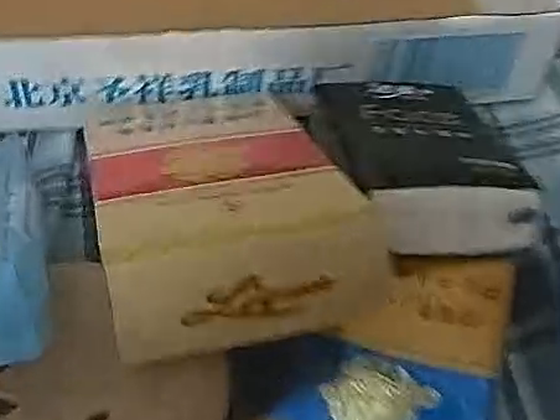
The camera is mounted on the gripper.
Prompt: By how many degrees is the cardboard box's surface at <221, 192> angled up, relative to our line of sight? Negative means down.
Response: 62

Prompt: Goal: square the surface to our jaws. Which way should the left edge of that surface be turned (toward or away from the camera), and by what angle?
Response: turn it 3° toward the camera

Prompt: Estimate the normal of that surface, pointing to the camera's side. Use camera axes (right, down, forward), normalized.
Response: [-0.03, -0.87, -0.49]

